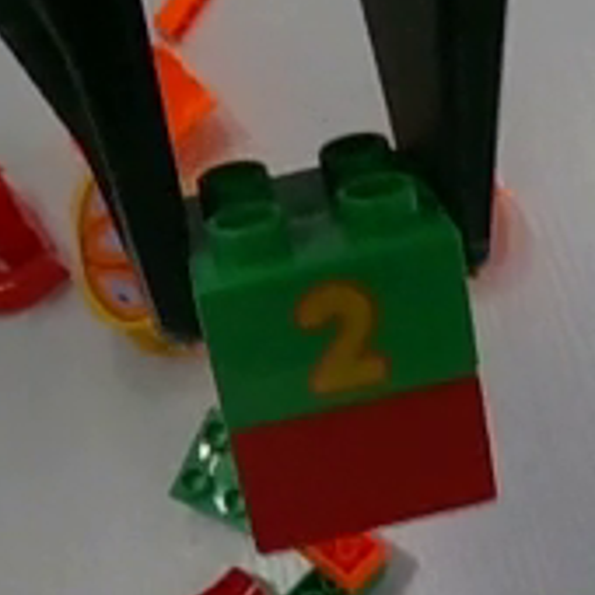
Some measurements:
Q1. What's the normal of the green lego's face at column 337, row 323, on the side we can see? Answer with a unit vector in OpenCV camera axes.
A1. [0.14, 0.39, -0.91]

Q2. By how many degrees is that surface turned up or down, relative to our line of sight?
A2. 25° down

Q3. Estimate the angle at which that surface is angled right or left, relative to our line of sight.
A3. 11° right

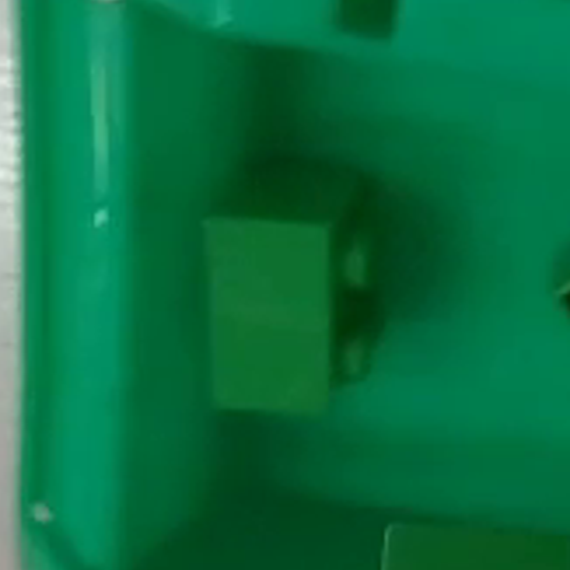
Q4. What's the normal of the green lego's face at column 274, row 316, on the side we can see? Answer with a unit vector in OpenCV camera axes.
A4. [-0.20, 0.31, -0.93]

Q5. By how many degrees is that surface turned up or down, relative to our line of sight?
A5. 20° down

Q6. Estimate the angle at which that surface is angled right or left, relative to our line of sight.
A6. 13° left

